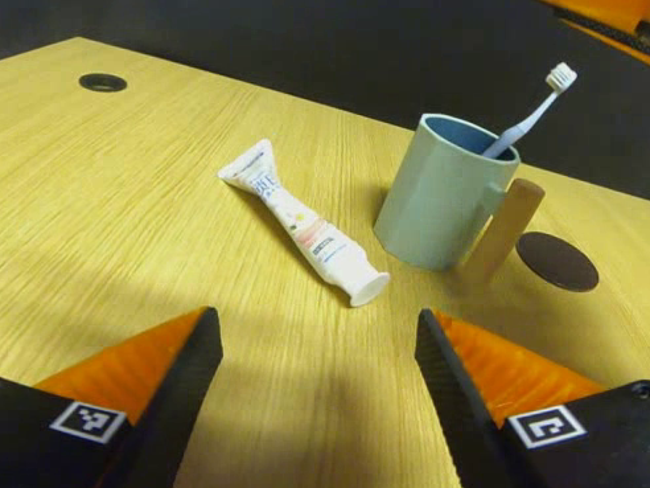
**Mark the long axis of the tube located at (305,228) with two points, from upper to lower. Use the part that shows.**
(238,155) and (374,299)

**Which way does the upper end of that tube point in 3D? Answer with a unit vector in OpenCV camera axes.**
(-0.57, -0.68, 0.45)

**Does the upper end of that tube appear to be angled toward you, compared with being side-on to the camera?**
no

